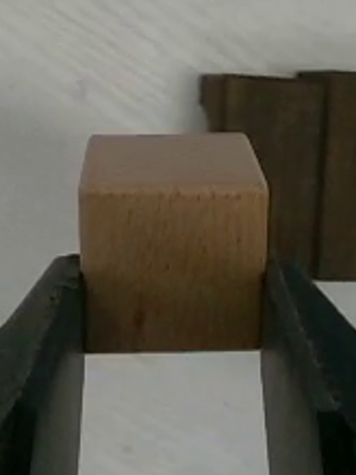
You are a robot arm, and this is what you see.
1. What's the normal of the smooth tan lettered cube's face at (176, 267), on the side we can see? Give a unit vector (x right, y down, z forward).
(0.05, 0.36, -0.93)
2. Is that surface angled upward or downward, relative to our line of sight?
down
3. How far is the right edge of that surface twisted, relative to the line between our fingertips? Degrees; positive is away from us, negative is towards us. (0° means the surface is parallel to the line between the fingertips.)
4
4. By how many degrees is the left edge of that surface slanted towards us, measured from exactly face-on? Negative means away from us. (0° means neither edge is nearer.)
3
